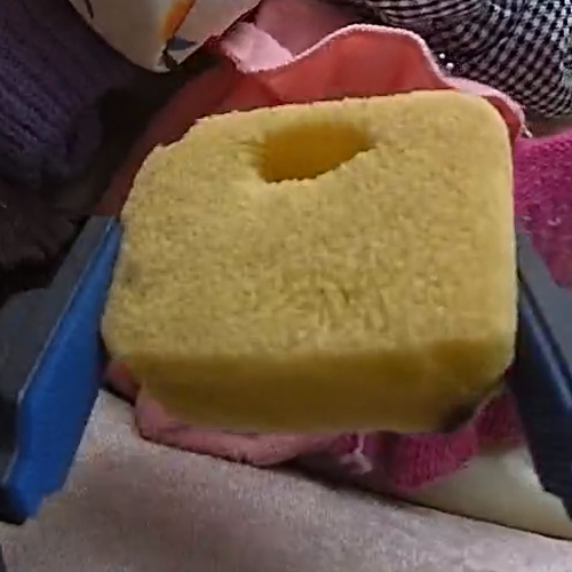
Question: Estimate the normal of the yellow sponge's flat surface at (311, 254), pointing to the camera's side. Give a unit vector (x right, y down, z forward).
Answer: (-0.26, -0.51, -0.82)

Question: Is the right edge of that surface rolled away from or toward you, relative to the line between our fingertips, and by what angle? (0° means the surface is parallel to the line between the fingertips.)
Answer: 14 deg toward me

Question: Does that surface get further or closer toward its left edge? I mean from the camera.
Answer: further

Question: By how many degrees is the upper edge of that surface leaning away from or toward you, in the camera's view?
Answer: 34 deg away from me

